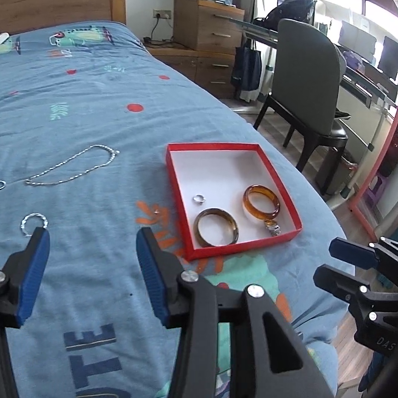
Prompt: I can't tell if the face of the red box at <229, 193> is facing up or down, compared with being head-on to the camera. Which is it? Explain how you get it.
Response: Normal (right, down, forward): (0.25, -0.61, -0.75)
Result: up

